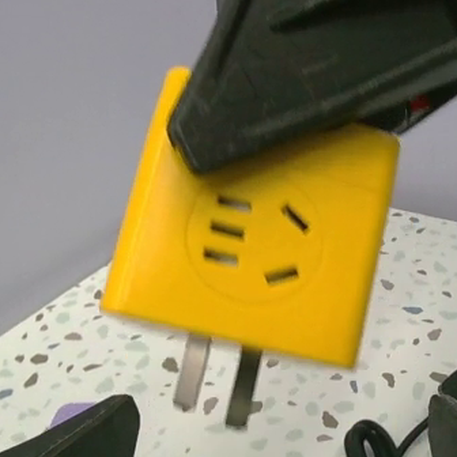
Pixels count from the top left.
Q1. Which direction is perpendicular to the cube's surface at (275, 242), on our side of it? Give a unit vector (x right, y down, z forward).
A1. x=0.07, y=-0.16, z=-0.98

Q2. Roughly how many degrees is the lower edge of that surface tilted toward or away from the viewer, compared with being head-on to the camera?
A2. 8° toward the viewer

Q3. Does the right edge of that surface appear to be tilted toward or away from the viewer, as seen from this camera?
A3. away from the viewer

